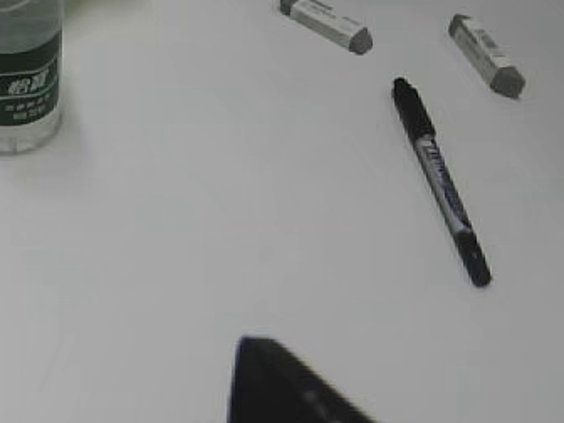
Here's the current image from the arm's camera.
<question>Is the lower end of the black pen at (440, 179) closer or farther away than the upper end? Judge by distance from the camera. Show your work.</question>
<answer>Ends: lower (485, 285); upper (397, 78)
Axis, upper to lower (right, down, forward): (0.19, 0.80, -0.58)
Result: Closer.</answer>
